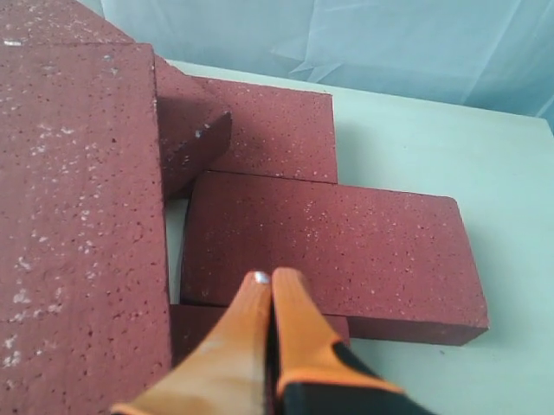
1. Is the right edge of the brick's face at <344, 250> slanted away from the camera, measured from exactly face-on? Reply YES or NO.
YES
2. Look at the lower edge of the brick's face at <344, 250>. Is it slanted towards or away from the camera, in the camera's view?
towards
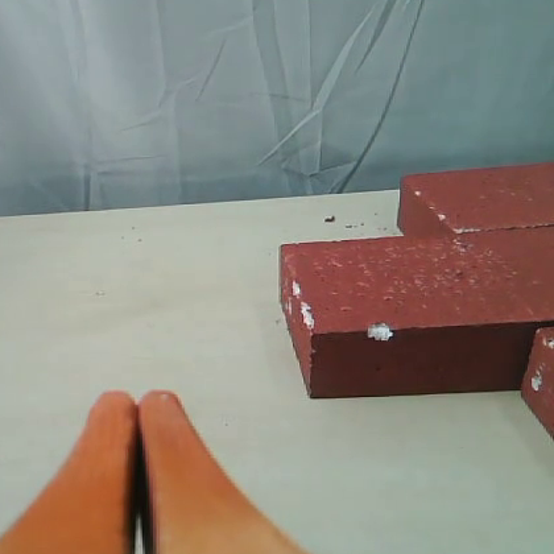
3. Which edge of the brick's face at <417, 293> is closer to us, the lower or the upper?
lower
